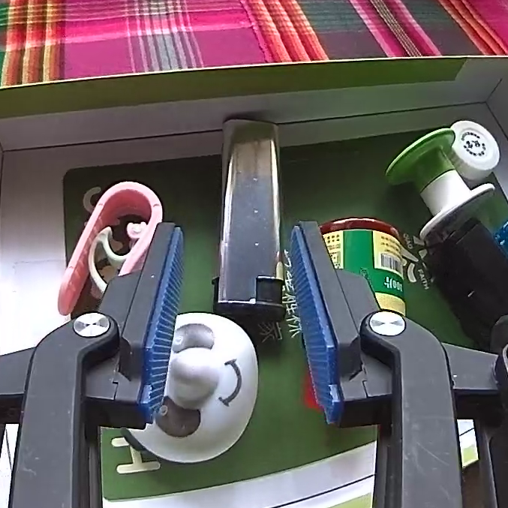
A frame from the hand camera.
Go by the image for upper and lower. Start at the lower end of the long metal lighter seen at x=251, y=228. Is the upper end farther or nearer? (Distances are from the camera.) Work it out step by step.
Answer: Ends: upper x=254, y=119; lower x=247, y=337
Axis, lower to upper (right, down, forward): (0.02, -0.92, 0.40)
Result: Farther.
